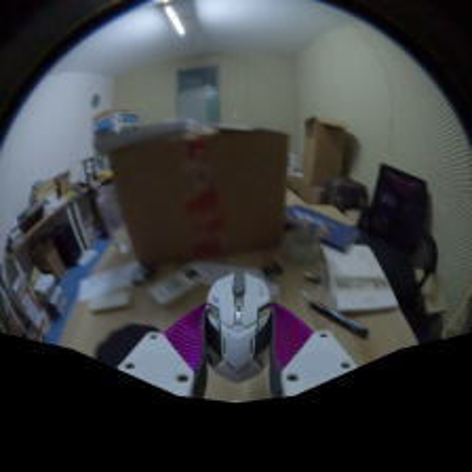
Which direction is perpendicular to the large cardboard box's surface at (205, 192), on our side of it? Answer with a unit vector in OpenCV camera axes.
x=0.22, y=0.49, z=-0.85
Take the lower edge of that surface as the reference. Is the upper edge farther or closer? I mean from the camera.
Closer.
